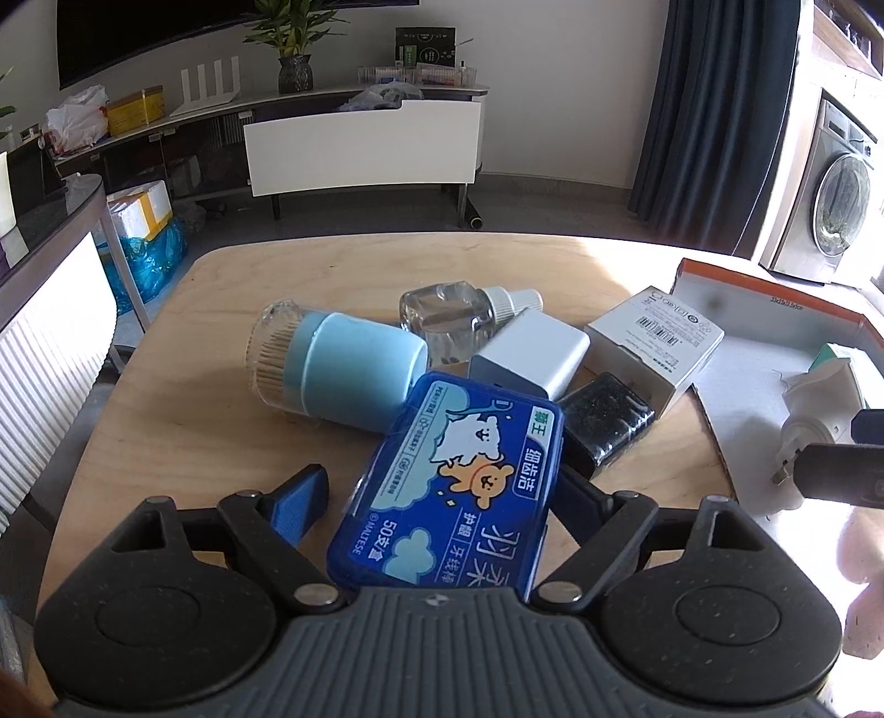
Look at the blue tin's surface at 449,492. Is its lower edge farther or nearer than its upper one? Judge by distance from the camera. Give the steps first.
Normal (right, down, forward): x=0.05, y=-0.75, z=-0.66
Result: Nearer.
